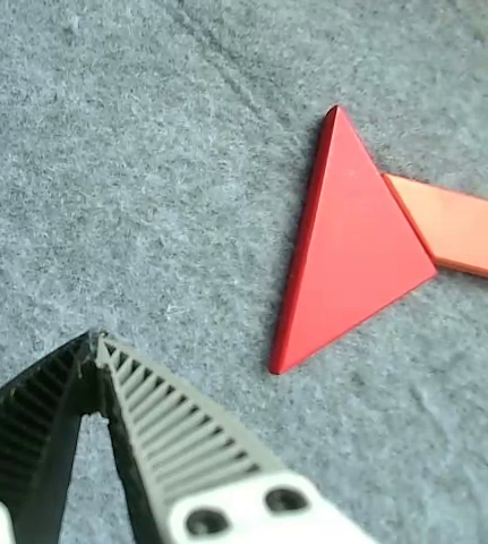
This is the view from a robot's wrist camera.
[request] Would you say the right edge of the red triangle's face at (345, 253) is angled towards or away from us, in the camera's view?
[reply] away
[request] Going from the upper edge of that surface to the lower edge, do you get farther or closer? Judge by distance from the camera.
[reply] closer
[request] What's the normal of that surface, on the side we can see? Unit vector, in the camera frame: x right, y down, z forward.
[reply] x=0.33, y=-0.12, z=-0.94
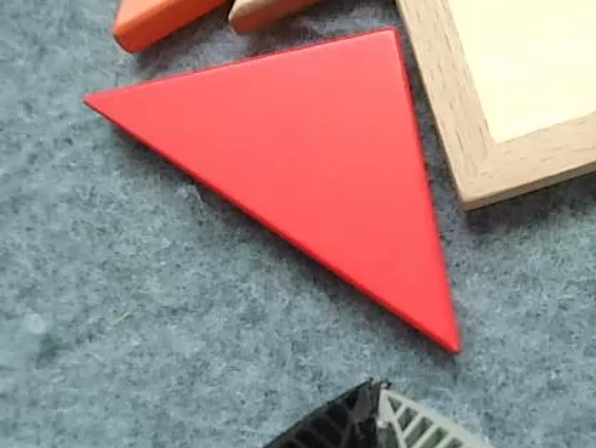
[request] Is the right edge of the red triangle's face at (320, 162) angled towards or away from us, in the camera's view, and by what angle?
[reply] 13 deg towards
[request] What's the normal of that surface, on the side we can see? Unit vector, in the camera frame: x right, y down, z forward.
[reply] x=-0.25, y=-0.19, z=-0.95
